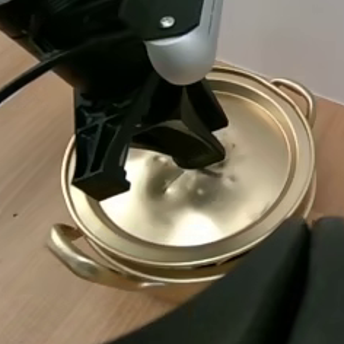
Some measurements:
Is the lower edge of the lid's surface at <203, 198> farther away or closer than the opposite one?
Closer
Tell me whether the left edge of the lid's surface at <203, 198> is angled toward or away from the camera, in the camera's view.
Away from the camera
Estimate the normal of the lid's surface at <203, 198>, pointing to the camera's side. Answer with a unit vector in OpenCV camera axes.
[-0.16, -0.60, -0.78]
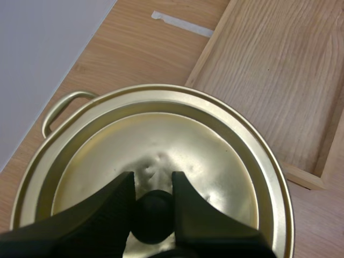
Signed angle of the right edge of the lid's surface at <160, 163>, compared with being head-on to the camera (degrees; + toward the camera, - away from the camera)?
5
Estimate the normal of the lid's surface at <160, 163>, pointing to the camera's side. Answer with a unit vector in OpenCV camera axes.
[-0.04, -0.16, -0.99]
